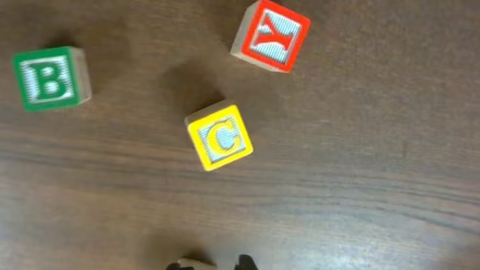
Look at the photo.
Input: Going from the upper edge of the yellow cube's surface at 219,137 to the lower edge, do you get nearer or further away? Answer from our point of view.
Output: further away
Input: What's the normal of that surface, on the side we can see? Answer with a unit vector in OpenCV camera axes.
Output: [0.20, 0.19, -0.96]
